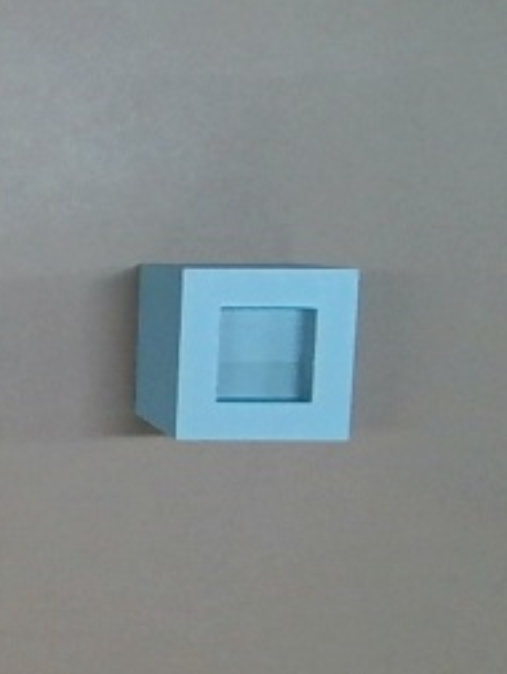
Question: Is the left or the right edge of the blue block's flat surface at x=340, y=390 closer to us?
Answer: left

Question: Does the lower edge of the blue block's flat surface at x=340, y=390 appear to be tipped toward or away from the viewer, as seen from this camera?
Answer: away

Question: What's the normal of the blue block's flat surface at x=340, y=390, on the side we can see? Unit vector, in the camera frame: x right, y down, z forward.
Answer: x=0.39, y=0.08, z=-0.92

